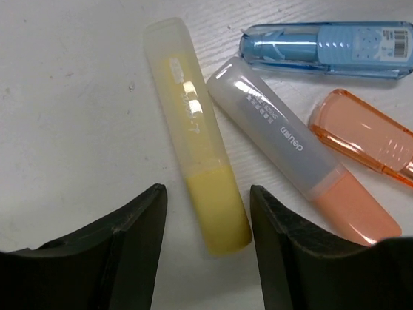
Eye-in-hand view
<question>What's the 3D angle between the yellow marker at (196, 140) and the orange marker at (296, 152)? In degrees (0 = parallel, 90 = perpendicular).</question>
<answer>25 degrees</answer>
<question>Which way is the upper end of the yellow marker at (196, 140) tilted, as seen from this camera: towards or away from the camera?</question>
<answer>away</answer>
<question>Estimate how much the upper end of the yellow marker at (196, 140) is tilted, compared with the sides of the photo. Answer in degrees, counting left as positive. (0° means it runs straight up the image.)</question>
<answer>16</answer>
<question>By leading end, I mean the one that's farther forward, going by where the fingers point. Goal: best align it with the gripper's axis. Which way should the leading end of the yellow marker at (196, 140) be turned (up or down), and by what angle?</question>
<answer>turn it 33 degrees down</answer>
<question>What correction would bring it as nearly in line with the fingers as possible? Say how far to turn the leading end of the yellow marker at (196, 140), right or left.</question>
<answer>turn it 19 degrees right</answer>
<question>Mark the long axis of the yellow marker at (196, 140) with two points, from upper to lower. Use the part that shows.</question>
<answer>(161, 20) and (230, 253)</answer>
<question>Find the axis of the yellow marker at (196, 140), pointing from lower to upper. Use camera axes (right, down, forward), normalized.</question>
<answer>[-0.28, -0.95, 0.13]</answer>
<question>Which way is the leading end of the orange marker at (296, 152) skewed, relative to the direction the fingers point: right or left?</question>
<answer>left</answer>
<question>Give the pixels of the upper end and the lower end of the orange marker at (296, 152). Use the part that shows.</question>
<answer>(217, 69) and (384, 247)</answer>
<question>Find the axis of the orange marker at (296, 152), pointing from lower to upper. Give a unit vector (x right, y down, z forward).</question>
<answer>[-0.66, -0.74, 0.16]</answer>
